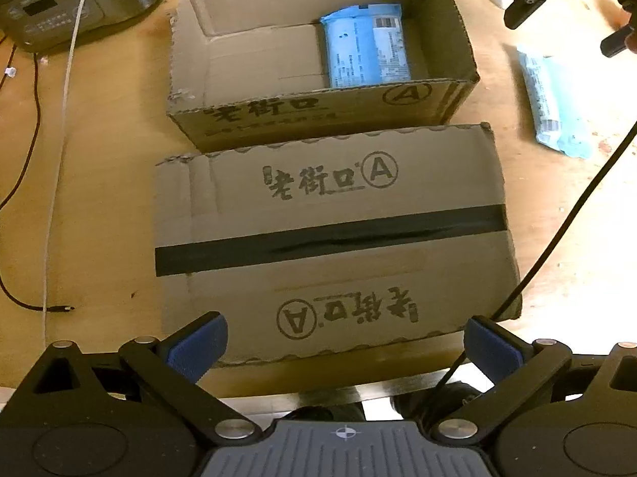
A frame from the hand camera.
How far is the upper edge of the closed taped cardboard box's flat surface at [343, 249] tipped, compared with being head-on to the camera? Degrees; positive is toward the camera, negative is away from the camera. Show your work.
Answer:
Normal (right, down, forward): (0.00, -0.13, -0.99)
Result: -6
